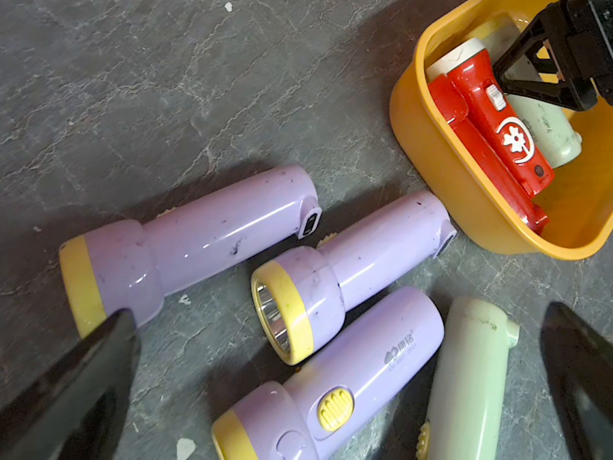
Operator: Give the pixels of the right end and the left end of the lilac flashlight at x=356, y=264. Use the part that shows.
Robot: x=442, y=204 and x=263, y=328
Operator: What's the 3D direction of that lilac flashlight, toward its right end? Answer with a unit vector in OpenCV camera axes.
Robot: [0.80, -0.40, 0.45]
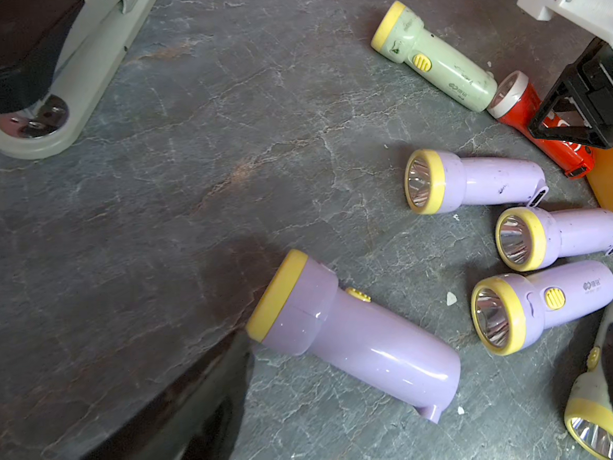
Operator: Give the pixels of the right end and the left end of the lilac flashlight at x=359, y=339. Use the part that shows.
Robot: x=456, y=389 and x=264, y=291
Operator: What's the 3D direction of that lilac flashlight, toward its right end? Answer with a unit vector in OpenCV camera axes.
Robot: [0.86, 0.50, 0.06]
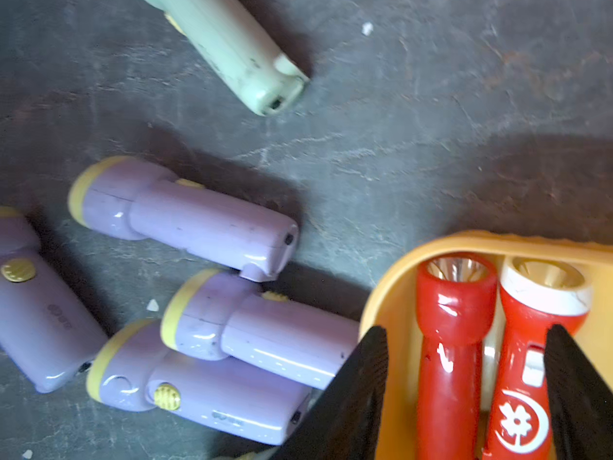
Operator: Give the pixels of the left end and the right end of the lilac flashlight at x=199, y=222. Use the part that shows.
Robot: x=78, y=177 and x=291, y=257
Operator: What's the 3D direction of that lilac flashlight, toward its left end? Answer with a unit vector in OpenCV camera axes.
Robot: [-0.86, -0.35, 0.38]
